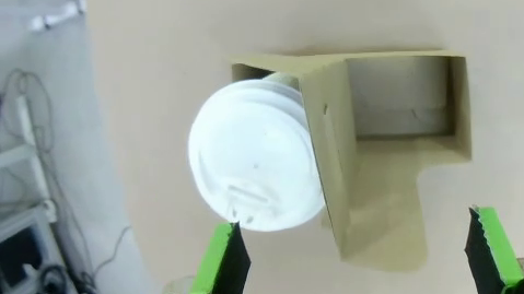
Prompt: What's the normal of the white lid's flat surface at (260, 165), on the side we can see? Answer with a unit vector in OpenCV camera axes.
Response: [-0.31, 0.33, -0.89]

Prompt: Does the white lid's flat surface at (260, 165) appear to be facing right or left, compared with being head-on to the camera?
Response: Left

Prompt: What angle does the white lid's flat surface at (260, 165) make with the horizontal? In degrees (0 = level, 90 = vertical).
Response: 6°

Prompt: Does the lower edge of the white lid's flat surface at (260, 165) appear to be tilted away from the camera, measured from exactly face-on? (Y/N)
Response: Y

